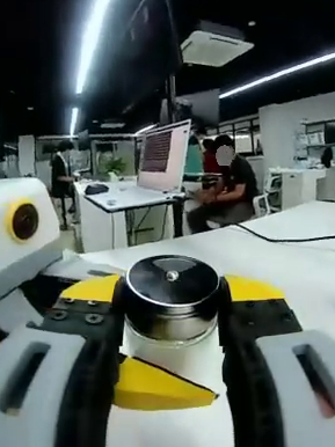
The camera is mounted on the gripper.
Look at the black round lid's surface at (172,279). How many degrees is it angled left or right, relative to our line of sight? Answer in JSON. {"direction": "right", "degrees": 5}
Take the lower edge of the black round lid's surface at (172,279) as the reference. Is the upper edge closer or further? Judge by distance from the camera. further
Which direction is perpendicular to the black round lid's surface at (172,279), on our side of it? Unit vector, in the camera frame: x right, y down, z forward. (0.05, -0.89, -0.45)
